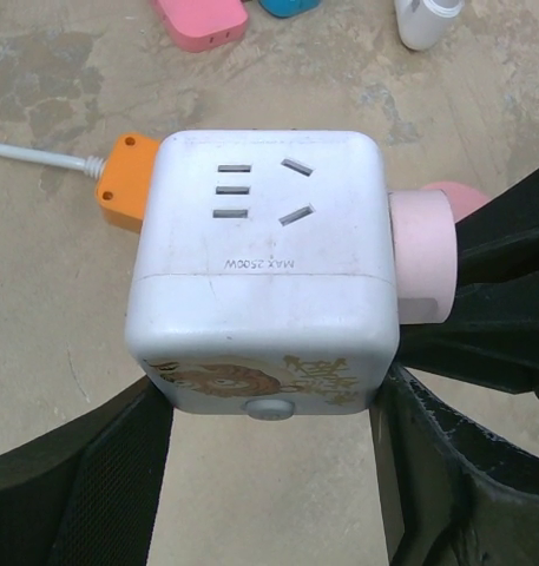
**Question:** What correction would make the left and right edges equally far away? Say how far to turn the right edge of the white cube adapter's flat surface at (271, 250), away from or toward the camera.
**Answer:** Turn it 3 degrees away from the camera

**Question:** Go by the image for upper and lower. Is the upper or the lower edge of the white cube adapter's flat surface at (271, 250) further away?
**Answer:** Upper

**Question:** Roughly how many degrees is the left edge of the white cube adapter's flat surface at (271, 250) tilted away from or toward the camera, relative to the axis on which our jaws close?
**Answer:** 0 degrees

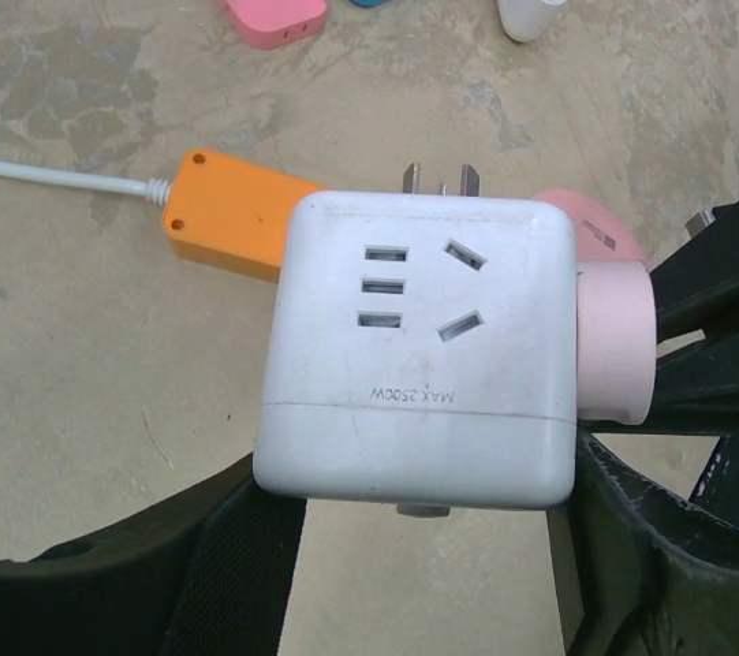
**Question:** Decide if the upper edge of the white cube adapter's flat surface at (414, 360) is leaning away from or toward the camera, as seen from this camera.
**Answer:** Away

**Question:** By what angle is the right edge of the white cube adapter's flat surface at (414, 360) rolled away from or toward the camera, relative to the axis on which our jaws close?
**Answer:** 1 degree away

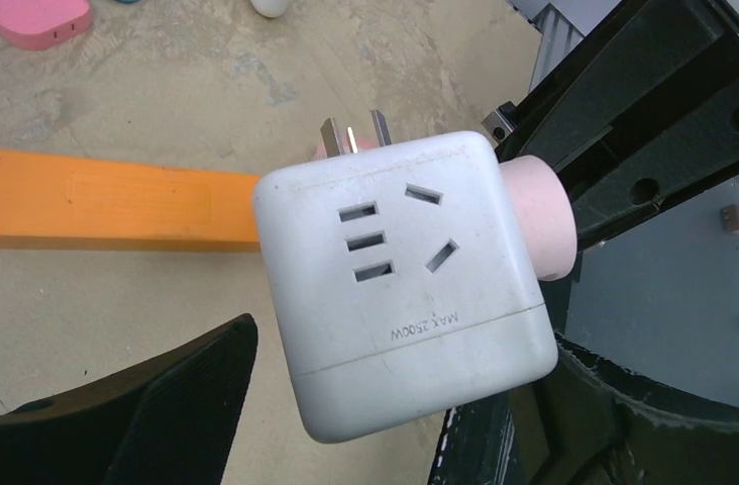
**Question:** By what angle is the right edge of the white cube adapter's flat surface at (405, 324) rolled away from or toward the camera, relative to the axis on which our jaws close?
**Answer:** 5 degrees away

